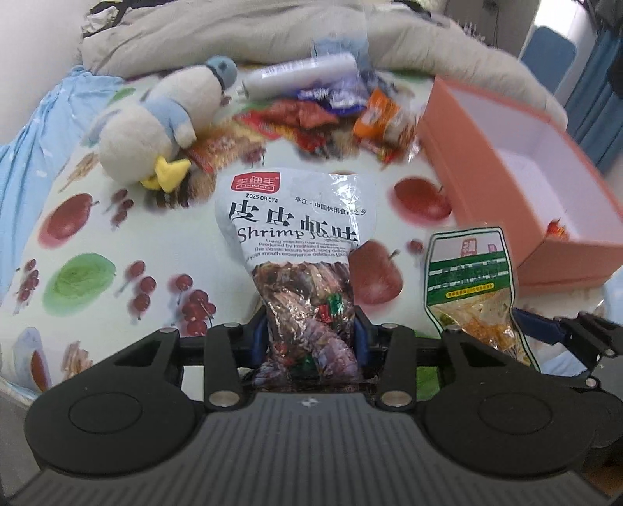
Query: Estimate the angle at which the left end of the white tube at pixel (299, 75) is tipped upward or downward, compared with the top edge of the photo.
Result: 13 deg down.
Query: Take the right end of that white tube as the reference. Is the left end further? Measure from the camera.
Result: Nope.
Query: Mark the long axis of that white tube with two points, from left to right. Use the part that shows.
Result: (242, 91) and (356, 64)
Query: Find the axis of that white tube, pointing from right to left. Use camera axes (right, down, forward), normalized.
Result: [-0.93, 0.35, -0.13]
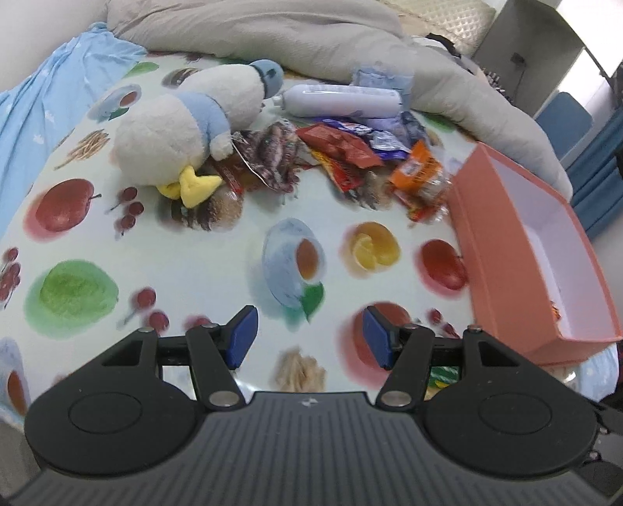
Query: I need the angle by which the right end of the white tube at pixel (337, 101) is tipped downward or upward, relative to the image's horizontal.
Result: 3 deg down.
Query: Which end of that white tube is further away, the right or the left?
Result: Right.
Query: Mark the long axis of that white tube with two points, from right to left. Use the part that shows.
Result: (401, 107) and (273, 100)
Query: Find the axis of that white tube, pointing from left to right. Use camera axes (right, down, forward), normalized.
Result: [0.96, -0.11, 0.24]
